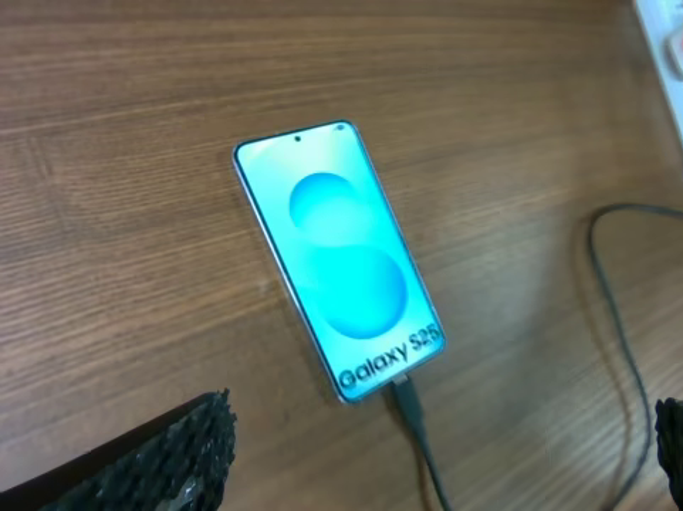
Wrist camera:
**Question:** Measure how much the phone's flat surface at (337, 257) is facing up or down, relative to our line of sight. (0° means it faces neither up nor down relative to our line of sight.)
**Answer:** Up by 10°.

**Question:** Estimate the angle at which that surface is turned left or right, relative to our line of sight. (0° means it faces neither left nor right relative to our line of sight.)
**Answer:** Right by 16°.

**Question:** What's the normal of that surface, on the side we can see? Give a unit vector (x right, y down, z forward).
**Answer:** [0.27, -0.17, -0.95]

